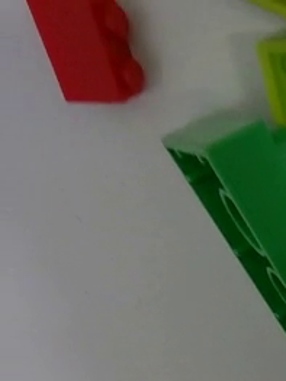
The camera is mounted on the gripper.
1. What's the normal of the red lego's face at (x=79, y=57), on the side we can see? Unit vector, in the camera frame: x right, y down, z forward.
x=-0.40, y=0.38, z=-0.83
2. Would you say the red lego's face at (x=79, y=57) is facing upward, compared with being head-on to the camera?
no
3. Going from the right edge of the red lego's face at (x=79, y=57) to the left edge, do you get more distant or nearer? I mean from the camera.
more distant
